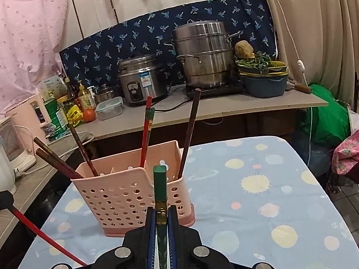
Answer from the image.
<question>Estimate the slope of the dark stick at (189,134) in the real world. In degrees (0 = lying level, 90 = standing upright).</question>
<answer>67 degrees</answer>
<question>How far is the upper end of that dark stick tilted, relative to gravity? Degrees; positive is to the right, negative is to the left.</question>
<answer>21</answer>
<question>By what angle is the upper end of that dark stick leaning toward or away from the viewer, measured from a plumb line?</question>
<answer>Toward by 8 degrees</answer>
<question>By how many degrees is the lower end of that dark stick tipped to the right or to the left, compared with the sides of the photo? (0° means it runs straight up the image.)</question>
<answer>Left by 12 degrees</answer>
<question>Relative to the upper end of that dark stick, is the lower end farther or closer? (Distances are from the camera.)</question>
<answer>Farther</answer>
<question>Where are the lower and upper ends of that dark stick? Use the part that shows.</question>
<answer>(179,179) and (198,88)</answer>
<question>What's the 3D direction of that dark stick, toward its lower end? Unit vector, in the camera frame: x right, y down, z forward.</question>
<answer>(-0.16, 0.85, 0.50)</answer>
